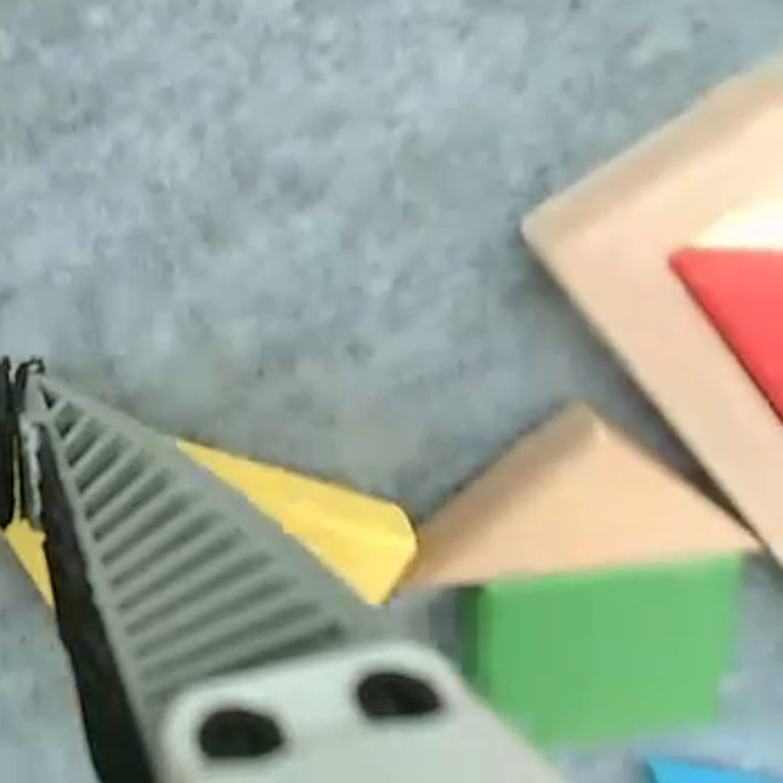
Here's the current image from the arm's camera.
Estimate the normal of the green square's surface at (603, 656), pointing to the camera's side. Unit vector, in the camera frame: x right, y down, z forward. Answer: x=0.26, y=0.56, z=-0.79
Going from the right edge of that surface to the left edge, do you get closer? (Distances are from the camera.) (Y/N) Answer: Y
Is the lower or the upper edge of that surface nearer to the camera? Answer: upper
